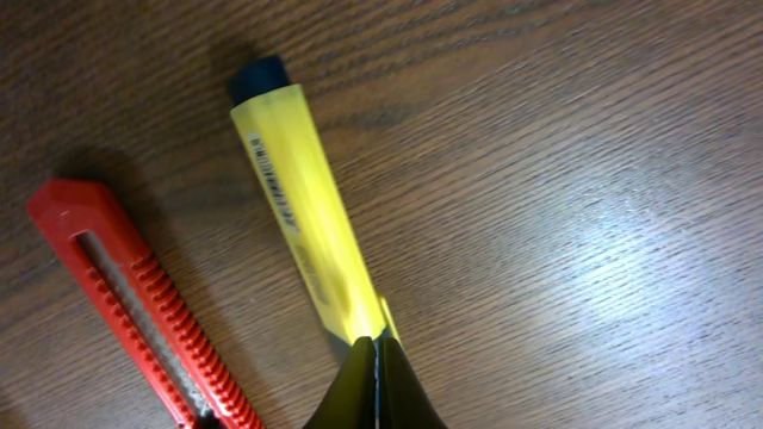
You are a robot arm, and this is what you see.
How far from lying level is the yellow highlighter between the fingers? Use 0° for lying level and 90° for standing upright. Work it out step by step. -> Ends: upper <251, 62>; lower <366, 353>
Axis, lower to upper (right, down, forward): (-0.29, -0.90, -0.33)
Up: (0.01, 0.31, -0.95)
Result: 2°.
